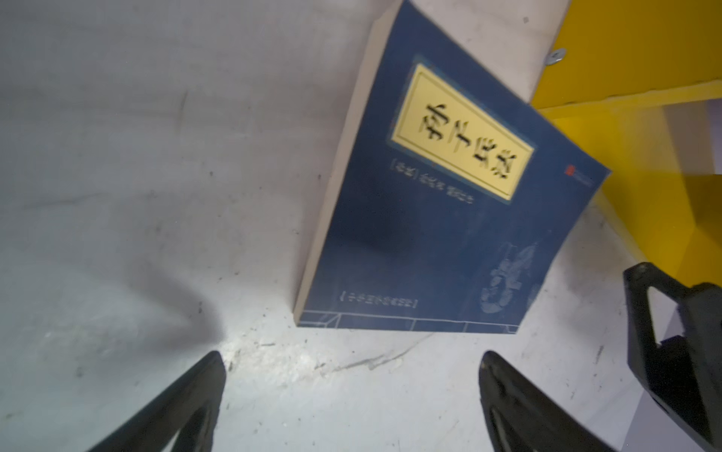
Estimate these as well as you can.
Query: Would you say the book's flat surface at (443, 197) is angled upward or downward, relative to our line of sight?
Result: downward
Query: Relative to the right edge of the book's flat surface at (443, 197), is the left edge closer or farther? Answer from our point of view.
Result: closer
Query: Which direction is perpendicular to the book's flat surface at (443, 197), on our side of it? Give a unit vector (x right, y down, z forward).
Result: x=0.44, y=0.29, z=-0.85
